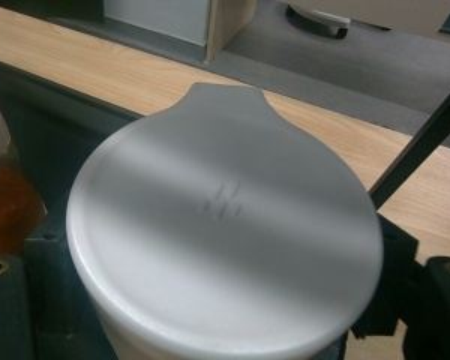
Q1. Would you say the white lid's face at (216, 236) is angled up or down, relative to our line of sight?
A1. Up.

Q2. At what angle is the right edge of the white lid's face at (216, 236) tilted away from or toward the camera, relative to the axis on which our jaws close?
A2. Away from the camera by 2°.

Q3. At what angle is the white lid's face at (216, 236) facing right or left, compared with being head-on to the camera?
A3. Right by 10°.

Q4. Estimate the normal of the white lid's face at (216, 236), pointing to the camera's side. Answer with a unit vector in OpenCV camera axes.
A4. (0.16, -0.65, -0.74)

